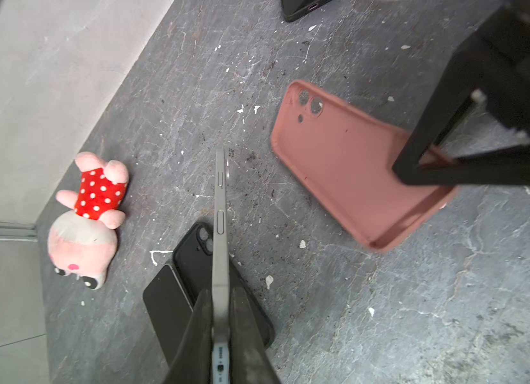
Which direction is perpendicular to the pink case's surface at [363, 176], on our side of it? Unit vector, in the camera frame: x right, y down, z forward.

x=-0.53, y=0.01, z=-0.85

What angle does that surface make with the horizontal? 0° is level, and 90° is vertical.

15 degrees

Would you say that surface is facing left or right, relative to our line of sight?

Left

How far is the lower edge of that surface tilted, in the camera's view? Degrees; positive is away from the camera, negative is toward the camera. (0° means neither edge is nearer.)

-3

